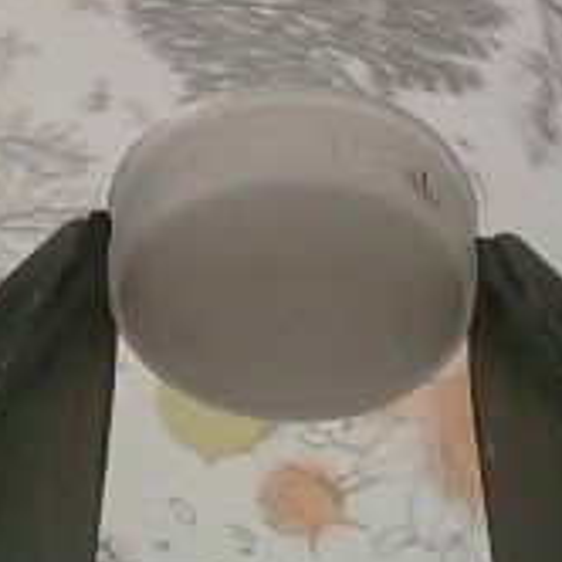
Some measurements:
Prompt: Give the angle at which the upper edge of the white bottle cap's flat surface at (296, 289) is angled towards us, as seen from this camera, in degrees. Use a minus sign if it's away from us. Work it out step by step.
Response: Normal (right, down, forward): [-0.03, 0.68, -0.73]
Result: 44

